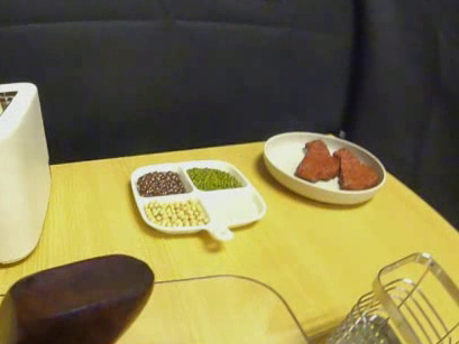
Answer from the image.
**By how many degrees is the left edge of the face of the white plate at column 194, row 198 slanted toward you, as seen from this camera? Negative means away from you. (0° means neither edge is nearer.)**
7

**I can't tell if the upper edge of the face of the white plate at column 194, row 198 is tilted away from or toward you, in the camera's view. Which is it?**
away

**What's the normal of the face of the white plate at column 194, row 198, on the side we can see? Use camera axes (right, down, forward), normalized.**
(0.10, -0.86, -0.49)

